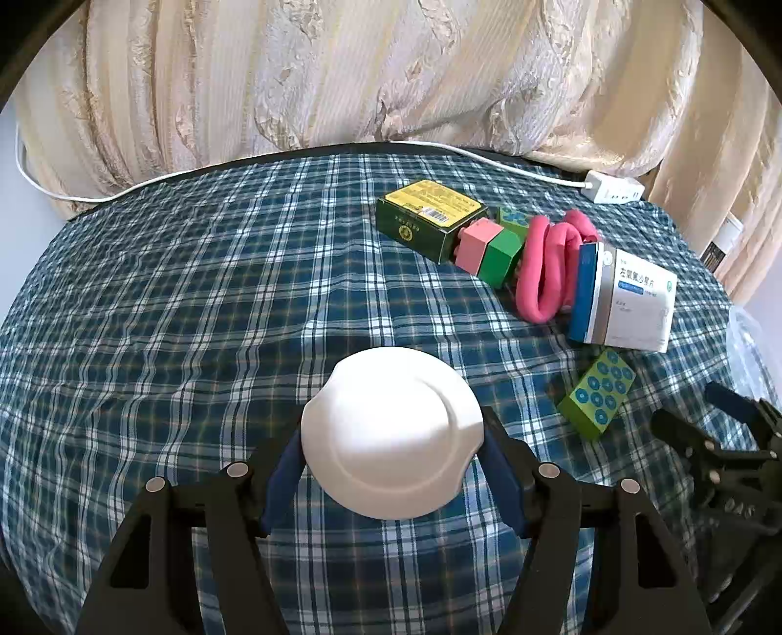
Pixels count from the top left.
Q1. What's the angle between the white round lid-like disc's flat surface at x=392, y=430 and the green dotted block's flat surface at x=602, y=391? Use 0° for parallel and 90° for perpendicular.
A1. 6 degrees.

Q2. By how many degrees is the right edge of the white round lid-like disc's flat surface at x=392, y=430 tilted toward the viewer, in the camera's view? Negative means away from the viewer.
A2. -2

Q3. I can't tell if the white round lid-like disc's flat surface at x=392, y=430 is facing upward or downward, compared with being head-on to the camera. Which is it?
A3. Up.

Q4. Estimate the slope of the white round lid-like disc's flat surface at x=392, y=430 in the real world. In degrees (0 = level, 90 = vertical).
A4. 6 degrees.

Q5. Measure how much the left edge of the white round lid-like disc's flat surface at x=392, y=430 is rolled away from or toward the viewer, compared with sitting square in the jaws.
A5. Toward by 1 degree.

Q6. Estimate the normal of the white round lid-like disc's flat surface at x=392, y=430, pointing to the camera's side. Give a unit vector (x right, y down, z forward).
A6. [0.03, -0.56, -0.83]

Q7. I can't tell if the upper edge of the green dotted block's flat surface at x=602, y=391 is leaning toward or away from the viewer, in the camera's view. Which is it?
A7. Away.

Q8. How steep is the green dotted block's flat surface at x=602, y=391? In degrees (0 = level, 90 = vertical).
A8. 2 degrees.

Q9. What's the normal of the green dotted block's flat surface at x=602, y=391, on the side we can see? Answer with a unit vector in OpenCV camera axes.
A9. [0.03, -0.65, -0.76]

